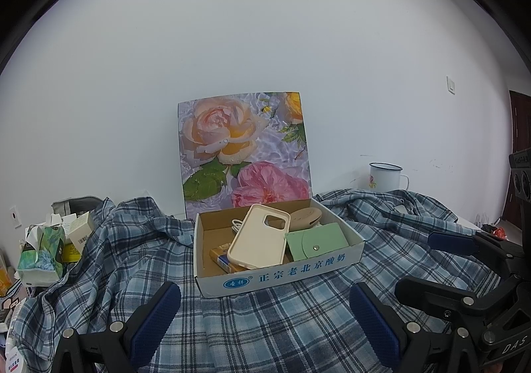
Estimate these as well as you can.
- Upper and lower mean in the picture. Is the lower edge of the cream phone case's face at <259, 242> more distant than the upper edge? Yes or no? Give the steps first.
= Normal (right, down, forward): x=0.19, y=-0.90, z=-0.38
Result: no
